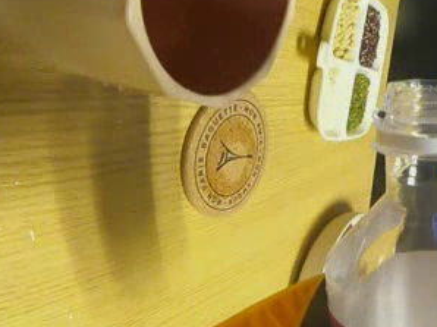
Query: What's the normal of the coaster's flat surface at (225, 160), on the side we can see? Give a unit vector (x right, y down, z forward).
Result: (0.81, 0.19, -0.56)
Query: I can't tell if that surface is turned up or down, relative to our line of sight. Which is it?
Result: Down.
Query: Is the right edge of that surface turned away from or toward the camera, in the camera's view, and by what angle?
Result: Away by 56°.
